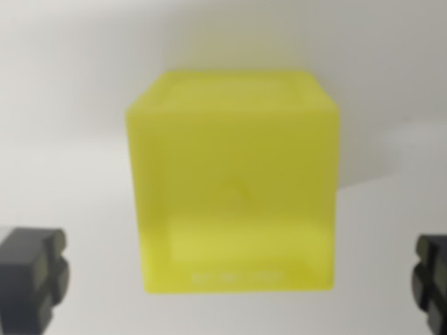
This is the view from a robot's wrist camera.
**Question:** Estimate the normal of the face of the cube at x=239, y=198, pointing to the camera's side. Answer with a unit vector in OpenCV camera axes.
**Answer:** [-0.01, 0.38, -0.93]

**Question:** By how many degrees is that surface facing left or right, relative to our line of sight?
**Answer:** 2 deg right

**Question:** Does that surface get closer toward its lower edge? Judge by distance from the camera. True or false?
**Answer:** false

